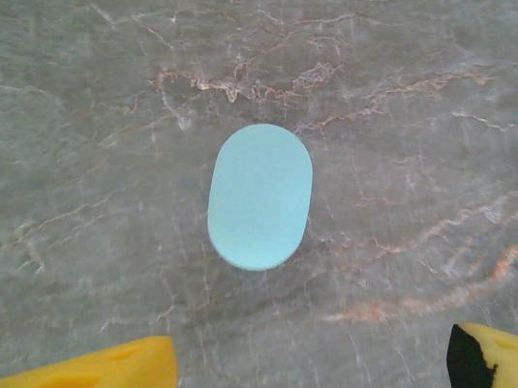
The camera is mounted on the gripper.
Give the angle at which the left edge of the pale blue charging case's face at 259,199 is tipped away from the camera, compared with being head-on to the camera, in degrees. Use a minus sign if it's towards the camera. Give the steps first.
Normal (right, down, forward): (0.03, -0.01, -1.00)
Result: -2
